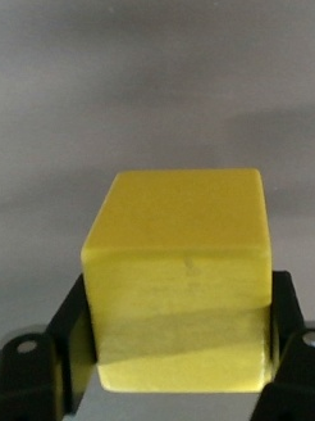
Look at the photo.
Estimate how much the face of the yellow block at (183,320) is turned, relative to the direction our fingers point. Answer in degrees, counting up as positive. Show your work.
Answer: Normal (right, down, forward): x=-0.15, y=0.46, z=-0.88
Fingers: x=0.11, y=-0.30, z=0.95
Result: -10
